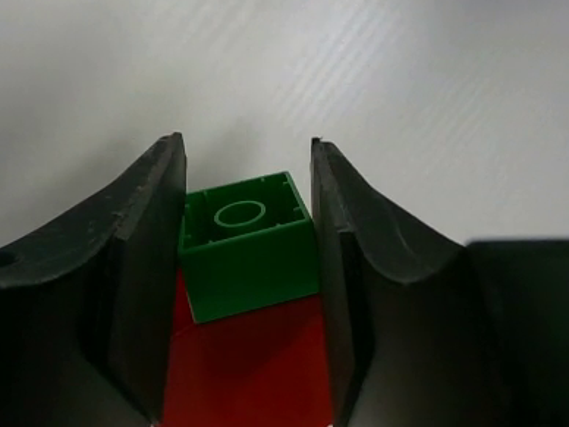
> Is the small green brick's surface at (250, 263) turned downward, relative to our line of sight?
yes
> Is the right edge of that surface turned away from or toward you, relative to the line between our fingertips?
away
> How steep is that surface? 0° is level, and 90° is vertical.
13 degrees
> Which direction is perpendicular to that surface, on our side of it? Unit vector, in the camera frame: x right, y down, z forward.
x=0.16, y=0.29, z=-0.94
